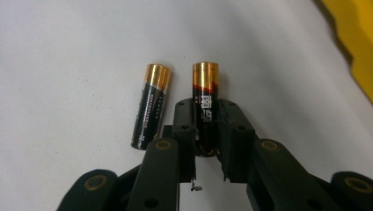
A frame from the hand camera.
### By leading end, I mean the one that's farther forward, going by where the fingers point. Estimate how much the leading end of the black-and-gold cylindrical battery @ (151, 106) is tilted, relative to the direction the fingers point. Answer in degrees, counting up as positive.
70

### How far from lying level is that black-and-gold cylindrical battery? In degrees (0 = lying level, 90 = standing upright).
1°

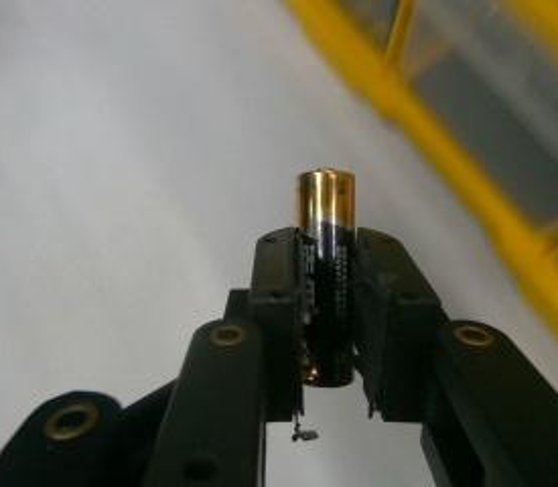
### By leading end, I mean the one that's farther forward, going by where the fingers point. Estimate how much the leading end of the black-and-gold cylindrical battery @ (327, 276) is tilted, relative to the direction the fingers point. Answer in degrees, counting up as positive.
75

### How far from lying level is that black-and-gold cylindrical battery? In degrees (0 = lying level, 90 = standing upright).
18°

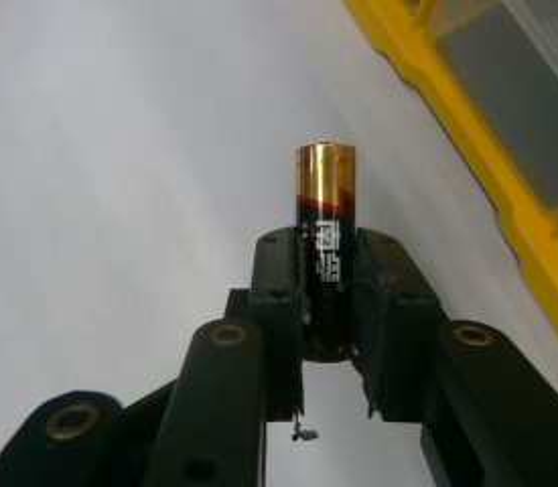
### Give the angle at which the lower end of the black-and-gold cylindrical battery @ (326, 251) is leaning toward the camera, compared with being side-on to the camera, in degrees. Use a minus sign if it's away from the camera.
-14

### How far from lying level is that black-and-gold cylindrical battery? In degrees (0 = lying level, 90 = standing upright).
23°

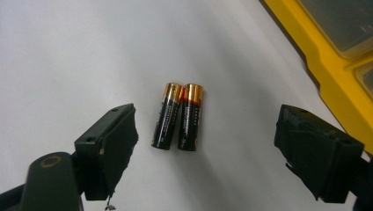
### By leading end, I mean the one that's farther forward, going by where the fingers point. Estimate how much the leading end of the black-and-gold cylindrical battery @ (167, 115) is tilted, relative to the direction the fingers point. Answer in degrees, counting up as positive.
63

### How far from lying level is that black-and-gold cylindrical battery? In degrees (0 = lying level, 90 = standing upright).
1°

